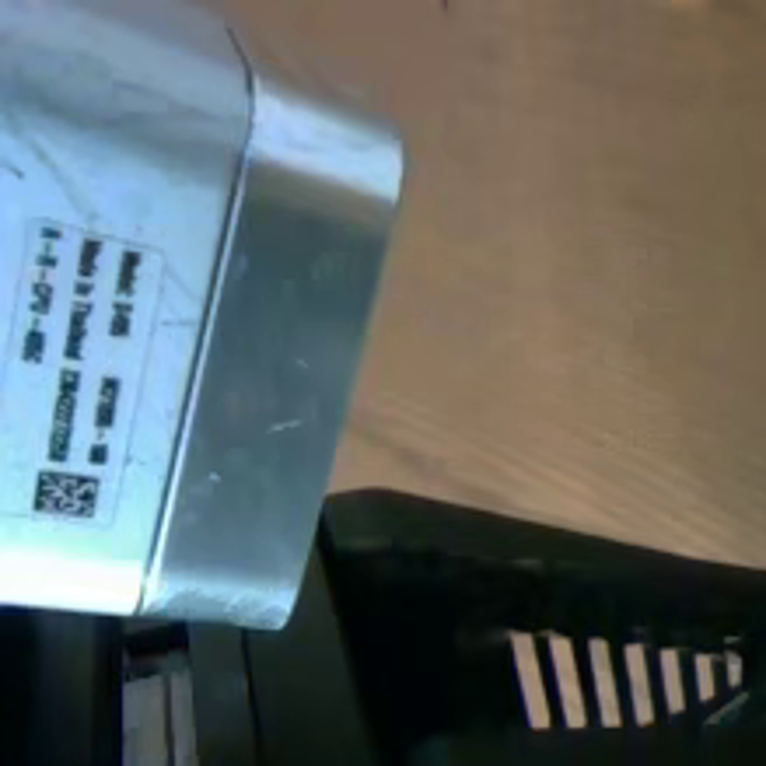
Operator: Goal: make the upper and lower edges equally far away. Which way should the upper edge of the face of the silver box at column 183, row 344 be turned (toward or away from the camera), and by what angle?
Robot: Turn it 14° away from the camera.
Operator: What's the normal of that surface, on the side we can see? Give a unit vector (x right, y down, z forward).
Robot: [0.06, 0.26, -0.96]
